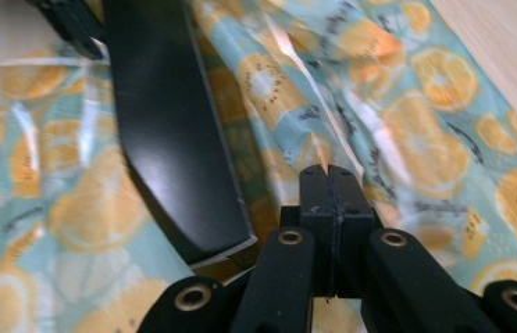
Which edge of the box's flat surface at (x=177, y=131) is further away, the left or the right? Left
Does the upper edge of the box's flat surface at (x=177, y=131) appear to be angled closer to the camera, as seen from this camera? No
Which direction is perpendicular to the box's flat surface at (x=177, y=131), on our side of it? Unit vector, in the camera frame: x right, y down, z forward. (-0.12, -0.42, -0.90)
